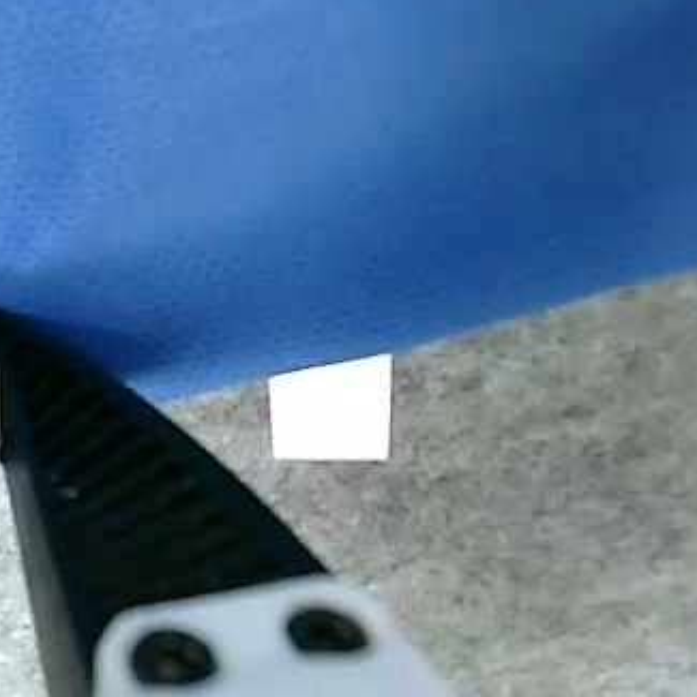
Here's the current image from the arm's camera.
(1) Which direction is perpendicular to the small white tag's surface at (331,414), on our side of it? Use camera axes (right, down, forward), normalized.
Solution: (0.27, 0.66, -0.70)
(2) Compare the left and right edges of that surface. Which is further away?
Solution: Right
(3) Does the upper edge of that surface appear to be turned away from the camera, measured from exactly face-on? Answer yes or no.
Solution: No
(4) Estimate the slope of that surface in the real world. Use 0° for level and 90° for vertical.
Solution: 0°
